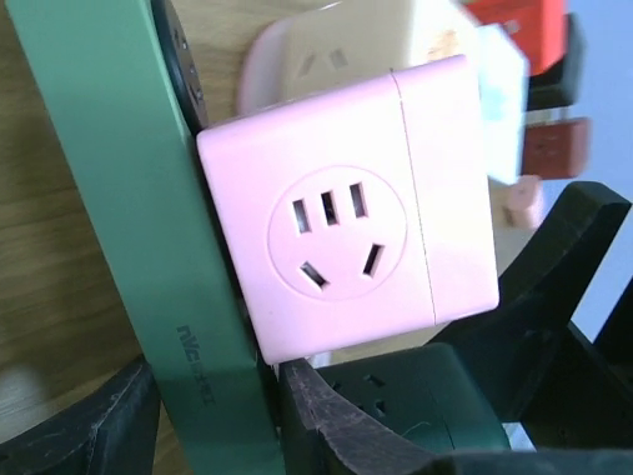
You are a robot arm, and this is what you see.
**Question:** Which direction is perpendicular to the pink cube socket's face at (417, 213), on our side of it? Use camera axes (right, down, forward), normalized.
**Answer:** x=0.14, y=0.25, z=-0.96

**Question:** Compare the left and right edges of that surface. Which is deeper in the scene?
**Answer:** Right.

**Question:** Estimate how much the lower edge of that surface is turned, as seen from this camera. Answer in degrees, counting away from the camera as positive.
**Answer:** 13

